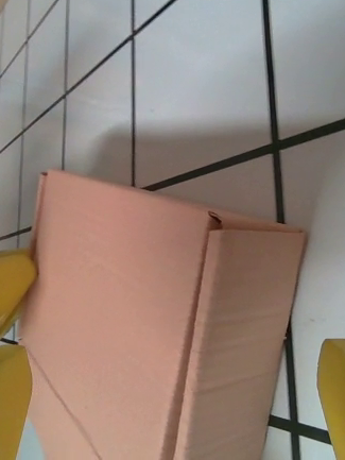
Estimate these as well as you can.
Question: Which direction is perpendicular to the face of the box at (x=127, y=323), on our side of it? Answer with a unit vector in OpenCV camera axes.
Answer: (-0.79, -0.08, -0.61)

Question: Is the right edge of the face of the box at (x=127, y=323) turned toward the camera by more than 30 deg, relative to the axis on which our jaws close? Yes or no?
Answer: Yes

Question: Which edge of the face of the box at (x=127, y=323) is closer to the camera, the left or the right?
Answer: Right

